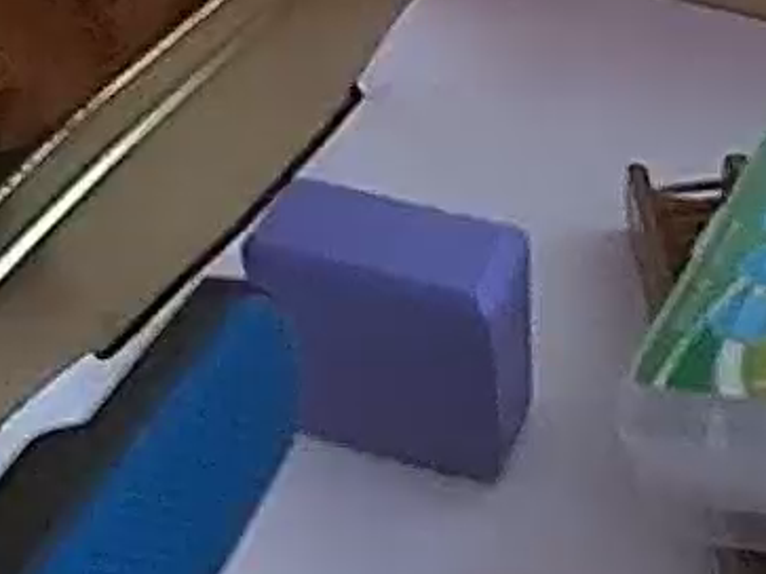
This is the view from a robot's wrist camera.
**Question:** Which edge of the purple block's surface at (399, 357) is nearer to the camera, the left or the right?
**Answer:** Right.

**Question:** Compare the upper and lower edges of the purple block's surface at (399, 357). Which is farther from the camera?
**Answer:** Lower.

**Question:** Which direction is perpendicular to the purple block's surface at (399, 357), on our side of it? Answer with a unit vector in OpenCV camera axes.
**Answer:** x=-0.37, y=0.62, z=-0.69

